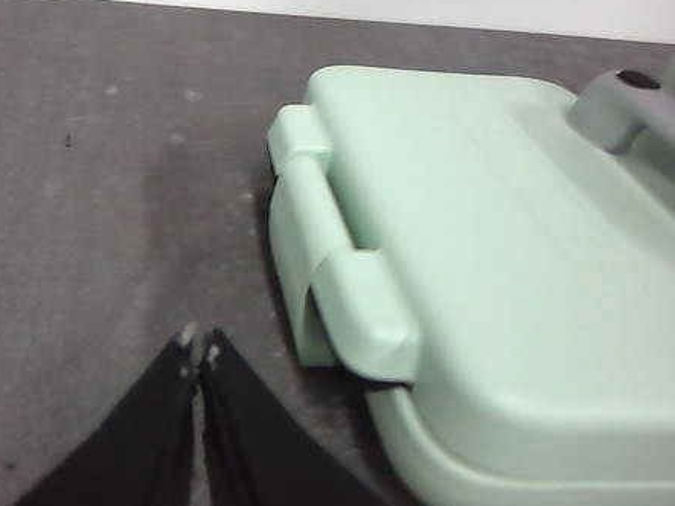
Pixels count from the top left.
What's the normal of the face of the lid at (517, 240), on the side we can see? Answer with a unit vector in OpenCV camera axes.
[0.20, -0.76, -0.62]
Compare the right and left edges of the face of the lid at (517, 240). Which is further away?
right
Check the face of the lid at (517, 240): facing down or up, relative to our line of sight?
up
